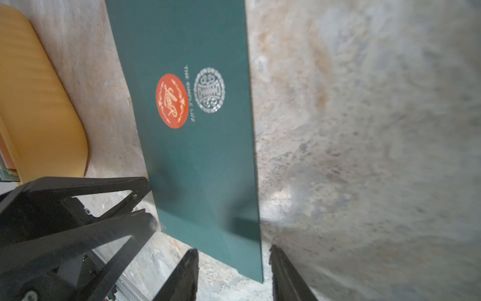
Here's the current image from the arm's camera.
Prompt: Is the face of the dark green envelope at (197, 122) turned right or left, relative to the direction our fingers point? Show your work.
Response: Normal (right, down, forward): [-0.52, 0.24, -0.82]
Fingers: [-0.03, -0.41, 0.91]
Result: Left.

